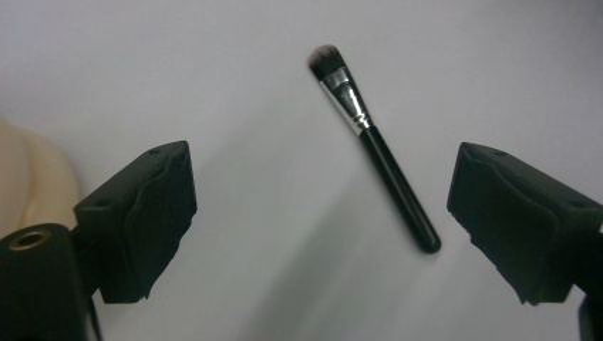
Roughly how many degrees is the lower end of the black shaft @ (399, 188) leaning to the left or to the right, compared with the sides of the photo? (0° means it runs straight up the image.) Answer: 29° right
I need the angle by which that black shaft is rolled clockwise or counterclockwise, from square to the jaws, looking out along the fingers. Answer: 28° CCW
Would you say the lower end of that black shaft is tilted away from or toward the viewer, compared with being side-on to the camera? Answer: toward
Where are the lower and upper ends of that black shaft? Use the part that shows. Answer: (434, 252) and (366, 128)
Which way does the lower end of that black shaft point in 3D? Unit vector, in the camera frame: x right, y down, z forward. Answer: [0.37, 0.86, -0.35]
